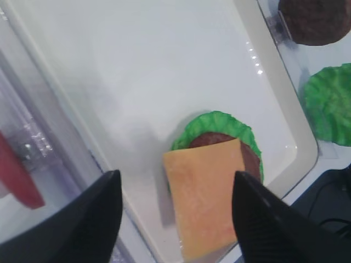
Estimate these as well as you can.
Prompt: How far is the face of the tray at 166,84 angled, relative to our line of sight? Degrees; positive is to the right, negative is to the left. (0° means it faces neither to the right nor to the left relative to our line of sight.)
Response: 26

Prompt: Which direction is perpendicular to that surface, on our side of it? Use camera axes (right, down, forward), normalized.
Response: [0.45, -0.02, -0.89]

